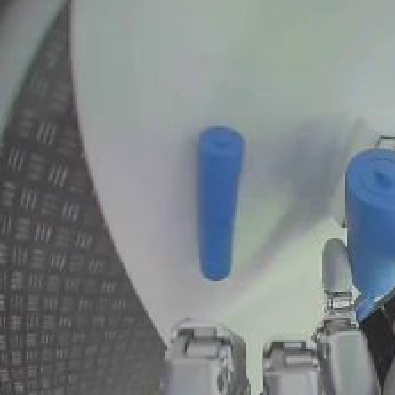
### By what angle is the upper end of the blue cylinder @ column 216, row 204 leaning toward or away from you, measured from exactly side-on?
41 degrees toward me.

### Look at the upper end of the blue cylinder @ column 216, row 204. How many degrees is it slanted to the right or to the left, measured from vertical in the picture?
4 degrees to the right.

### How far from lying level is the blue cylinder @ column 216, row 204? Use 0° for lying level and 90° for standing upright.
0 degrees.

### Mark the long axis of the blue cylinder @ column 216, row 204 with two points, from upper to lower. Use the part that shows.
column 224, row 127 and column 214, row 280

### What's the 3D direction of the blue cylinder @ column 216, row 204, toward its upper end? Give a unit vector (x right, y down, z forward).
(0.00, -0.79, -0.61)

